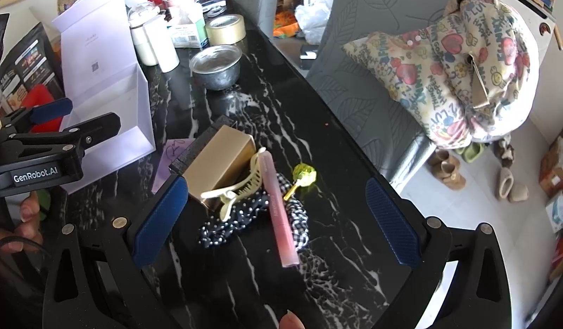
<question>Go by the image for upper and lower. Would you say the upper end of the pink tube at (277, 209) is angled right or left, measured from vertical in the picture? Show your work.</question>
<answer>Ends: upper (264, 151); lower (291, 266)
Result: Left</answer>
